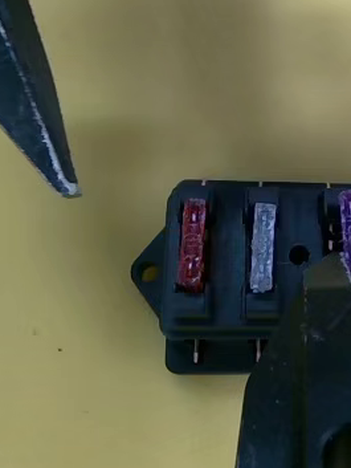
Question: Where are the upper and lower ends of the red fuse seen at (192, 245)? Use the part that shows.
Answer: (196, 199) and (189, 291)

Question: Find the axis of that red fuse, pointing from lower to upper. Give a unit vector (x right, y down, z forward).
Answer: (0.07, -0.93, 0.35)

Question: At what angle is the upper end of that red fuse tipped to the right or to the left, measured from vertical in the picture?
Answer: 4° to the right

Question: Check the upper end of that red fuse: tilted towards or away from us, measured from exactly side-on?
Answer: Away from us

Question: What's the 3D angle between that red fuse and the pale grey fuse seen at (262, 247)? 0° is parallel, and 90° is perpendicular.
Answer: 5°

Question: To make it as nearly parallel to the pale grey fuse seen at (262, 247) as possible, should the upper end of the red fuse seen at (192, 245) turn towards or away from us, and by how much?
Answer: Turn it 5° towards us

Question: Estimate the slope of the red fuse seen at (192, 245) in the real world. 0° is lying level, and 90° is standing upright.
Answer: 5°

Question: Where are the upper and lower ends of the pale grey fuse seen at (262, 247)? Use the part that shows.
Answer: (265, 203) and (260, 292)

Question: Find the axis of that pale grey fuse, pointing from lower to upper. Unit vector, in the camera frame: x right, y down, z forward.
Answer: (0.10, -0.96, 0.27)

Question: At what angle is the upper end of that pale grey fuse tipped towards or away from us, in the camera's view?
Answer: 15° away from us

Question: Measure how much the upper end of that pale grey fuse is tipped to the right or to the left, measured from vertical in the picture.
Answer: 3° to the right

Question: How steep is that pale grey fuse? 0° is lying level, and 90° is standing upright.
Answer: 1°

